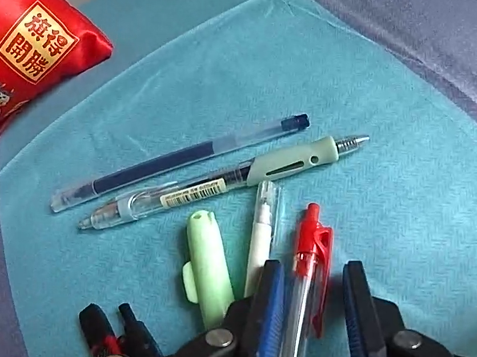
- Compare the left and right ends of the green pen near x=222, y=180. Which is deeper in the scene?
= left
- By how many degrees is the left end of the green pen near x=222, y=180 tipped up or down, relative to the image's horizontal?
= 17° down
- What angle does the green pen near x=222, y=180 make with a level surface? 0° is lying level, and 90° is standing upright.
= 1°
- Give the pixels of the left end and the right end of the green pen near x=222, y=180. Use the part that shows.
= x=78, y=226 and x=369, y=139
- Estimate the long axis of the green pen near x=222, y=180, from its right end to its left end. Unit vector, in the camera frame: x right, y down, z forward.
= x=-0.95, y=0.28, z=0.16
